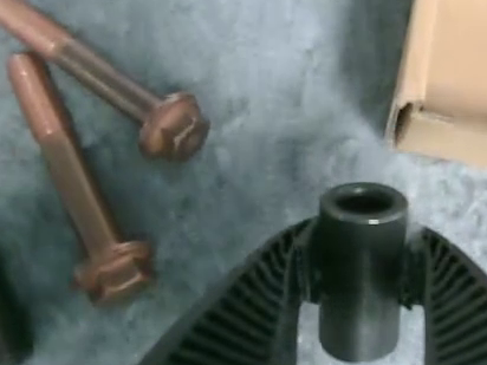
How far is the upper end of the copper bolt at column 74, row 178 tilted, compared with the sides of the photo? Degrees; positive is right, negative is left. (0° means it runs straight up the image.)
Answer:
-23
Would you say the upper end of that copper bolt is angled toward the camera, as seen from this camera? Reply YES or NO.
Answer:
NO
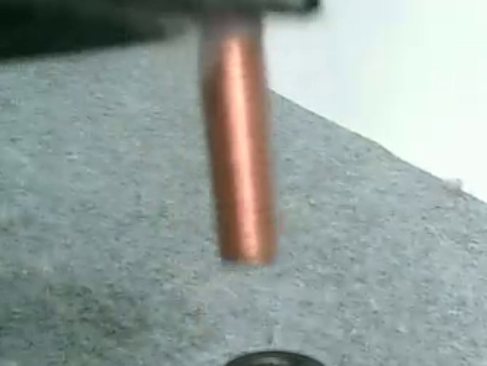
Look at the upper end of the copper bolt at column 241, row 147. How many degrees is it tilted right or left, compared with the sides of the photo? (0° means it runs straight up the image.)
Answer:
left by 4 degrees
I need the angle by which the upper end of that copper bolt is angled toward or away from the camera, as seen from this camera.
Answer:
away from the camera by 5 degrees
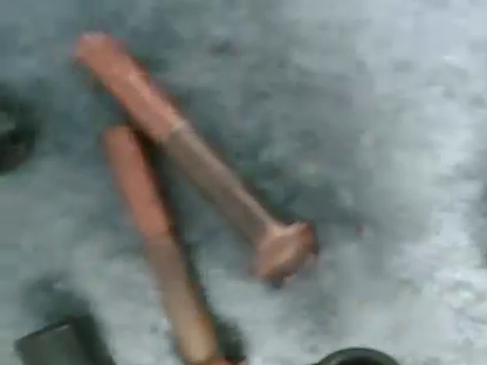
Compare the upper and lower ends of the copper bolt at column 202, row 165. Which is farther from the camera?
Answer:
the upper end
